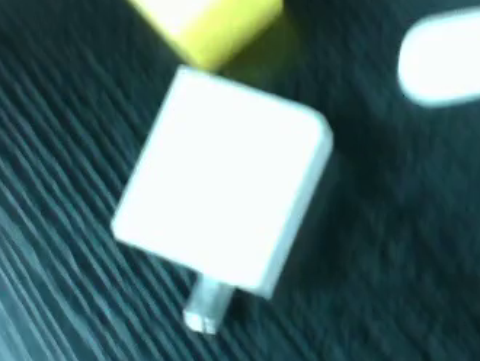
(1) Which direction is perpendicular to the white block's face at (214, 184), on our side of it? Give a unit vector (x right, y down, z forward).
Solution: x=-0.17, y=-0.29, z=-0.94
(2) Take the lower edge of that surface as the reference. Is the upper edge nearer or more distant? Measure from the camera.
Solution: More distant
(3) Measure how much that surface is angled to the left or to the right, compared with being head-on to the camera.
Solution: Left by 12°
